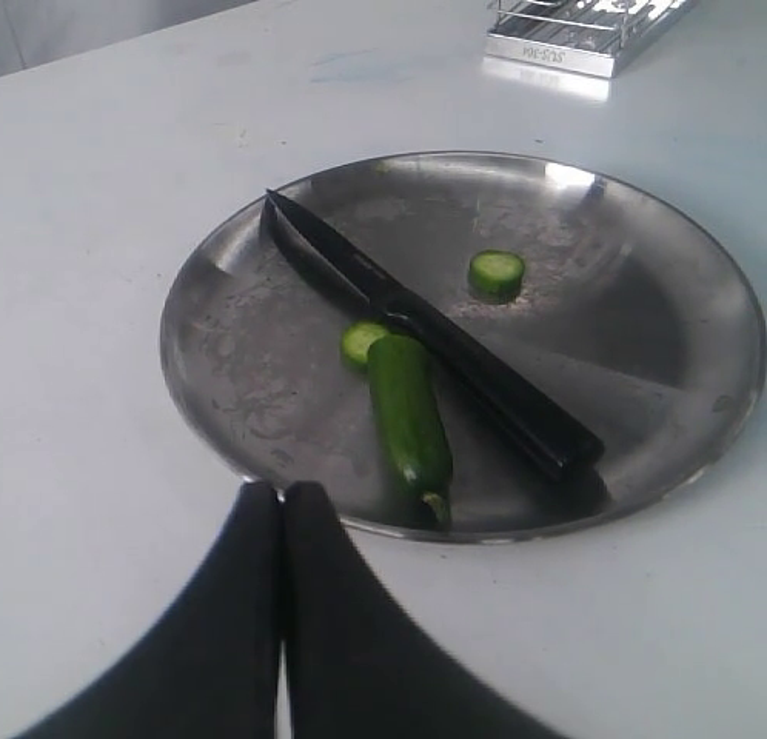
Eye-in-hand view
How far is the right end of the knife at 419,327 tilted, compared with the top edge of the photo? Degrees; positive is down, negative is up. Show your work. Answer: Ends: right 595,462; left 258,202
Result: 38
